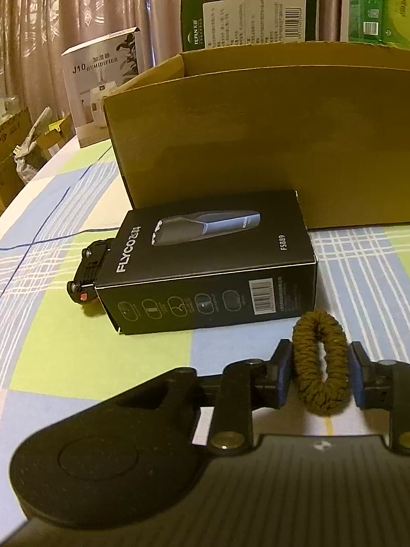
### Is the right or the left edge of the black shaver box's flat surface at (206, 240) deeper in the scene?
The left edge.

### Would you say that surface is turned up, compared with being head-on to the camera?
Yes.

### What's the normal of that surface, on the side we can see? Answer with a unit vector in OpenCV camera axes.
(-0.22, -0.70, -0.68)

